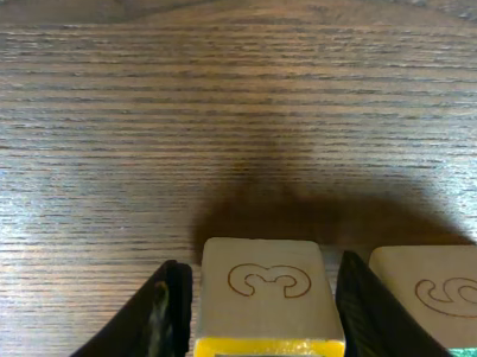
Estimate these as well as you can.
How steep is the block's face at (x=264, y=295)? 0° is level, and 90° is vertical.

86°

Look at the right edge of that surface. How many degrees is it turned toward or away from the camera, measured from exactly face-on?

4° away from the camera

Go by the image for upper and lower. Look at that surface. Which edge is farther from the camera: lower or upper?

The upper edge

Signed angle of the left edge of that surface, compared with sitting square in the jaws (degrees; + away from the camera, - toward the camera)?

-1

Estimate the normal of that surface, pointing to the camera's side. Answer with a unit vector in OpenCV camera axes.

x=0.01, y=-0.83, z=-0.56

